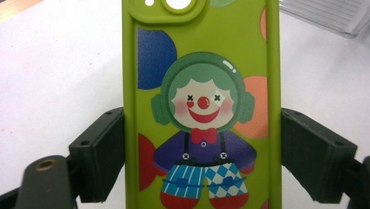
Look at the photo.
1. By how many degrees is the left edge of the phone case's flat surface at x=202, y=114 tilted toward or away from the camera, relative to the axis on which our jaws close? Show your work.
Normal (right, down, forward): (0.01, 0.01, -1.00)
Line between the fingertips: (1.00, 0.00, 0.00)
Result: Toward by 1°.
